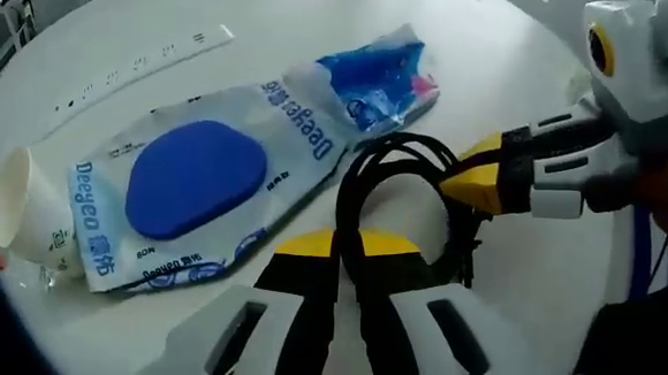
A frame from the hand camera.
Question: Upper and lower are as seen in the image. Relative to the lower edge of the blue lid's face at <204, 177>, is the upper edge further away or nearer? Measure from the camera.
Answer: Further away

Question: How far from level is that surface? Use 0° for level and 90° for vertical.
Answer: 2 deg

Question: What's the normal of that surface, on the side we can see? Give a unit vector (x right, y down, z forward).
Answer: [0.09, -0.43, -0.90]

